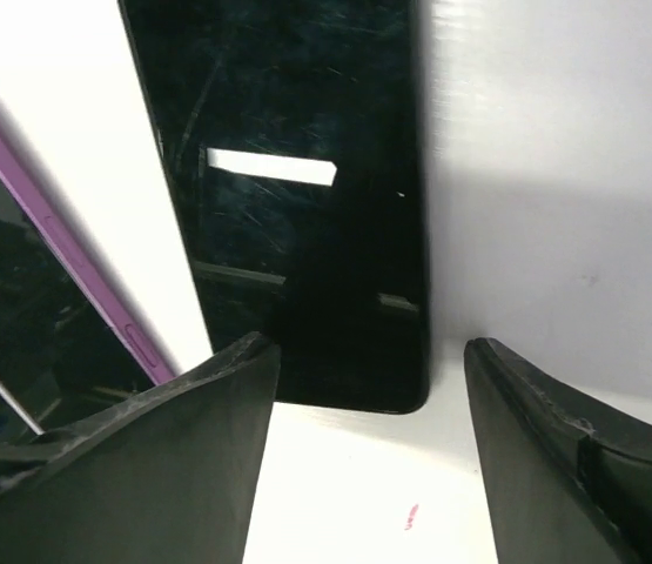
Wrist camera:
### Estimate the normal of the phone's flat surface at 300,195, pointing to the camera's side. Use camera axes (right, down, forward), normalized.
(-0.29, 0.46, -0.84)

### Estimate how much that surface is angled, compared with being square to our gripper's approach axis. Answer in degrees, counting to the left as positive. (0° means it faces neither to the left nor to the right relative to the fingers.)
13

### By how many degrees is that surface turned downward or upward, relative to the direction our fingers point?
22° upward

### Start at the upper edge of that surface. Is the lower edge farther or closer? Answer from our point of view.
Farther

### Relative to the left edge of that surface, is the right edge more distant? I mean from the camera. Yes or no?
No

